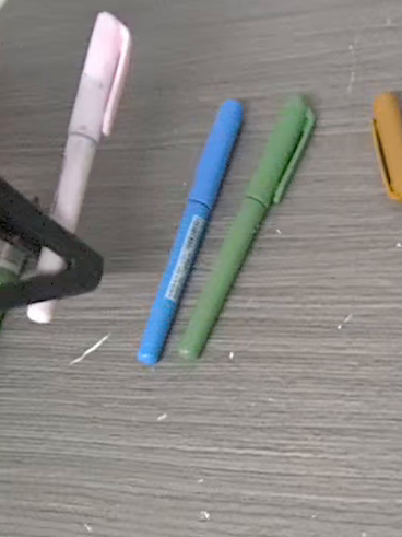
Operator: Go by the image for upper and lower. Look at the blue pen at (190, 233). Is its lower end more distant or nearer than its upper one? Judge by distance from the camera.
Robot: nearer
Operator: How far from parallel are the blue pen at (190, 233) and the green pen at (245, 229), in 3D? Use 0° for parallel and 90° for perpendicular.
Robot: 10 degrees
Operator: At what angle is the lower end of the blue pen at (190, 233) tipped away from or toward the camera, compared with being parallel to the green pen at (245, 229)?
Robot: 7 degrees toward
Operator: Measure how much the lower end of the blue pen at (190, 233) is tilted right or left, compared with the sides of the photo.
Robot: 19 degrees left
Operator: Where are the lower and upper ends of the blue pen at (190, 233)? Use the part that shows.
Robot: (145, 365) and (235, 99)
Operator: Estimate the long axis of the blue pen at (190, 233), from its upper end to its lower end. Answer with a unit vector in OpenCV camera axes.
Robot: x=-0.32, y=0.91, z=-0.28
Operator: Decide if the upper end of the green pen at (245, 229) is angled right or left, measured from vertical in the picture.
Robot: right
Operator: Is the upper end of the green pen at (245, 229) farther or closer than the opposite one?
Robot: farther
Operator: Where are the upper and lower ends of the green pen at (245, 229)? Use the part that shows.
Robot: (308, 100) and (182, 357)
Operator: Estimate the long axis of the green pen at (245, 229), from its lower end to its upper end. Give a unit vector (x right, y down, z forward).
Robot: x=0.45, y=-0.87, z=0.18
